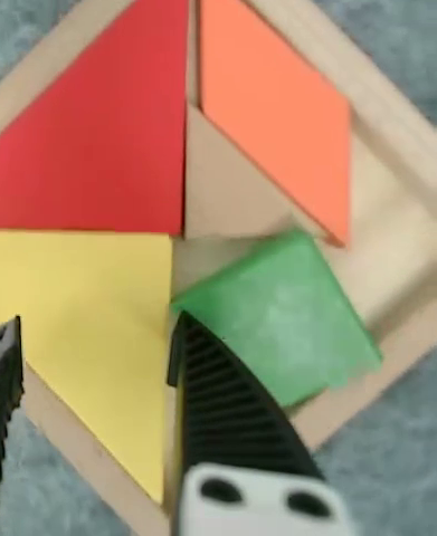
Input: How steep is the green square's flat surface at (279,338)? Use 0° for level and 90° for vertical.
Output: 4 deg
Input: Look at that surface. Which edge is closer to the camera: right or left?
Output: the left edge
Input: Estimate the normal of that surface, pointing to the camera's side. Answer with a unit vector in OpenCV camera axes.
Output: [0.10, 0.06, -0.99]
